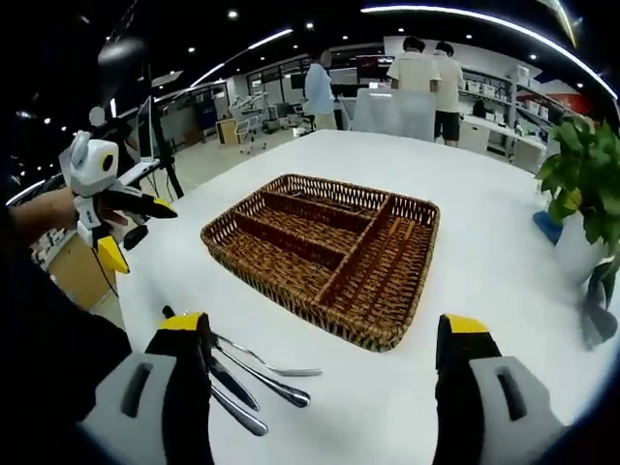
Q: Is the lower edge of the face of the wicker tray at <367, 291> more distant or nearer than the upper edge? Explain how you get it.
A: Normal (right, down, forward): (-0.14, -0.76, -0.64)
Result: Nearer.
